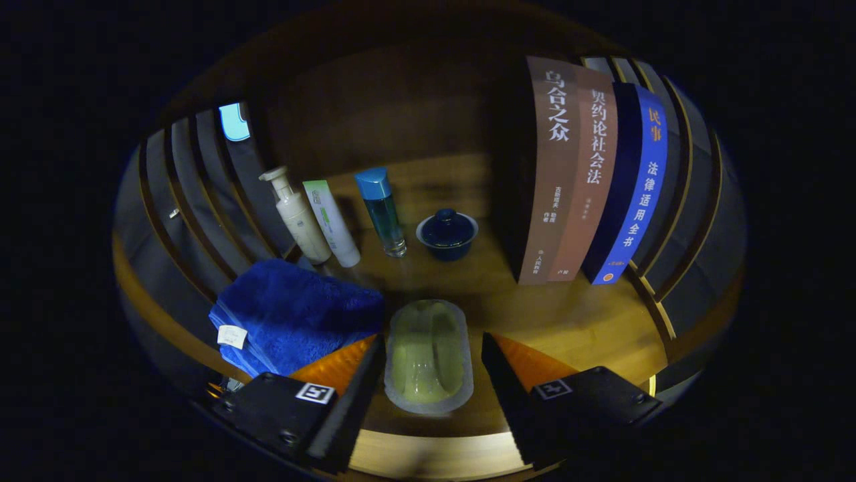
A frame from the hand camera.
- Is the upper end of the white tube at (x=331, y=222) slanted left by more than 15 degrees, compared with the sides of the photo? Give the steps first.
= Ends: upper (x=312, y=178); lower (x=354, y=266)
Result: Yes
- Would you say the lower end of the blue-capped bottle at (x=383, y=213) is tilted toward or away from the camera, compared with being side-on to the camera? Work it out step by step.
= Ends: lower (x=400, y=257); upper (x=367, y=169)
Axis, upper to lower (right, down, forward): [0.15, 0.74, 0.66]
Result: Away
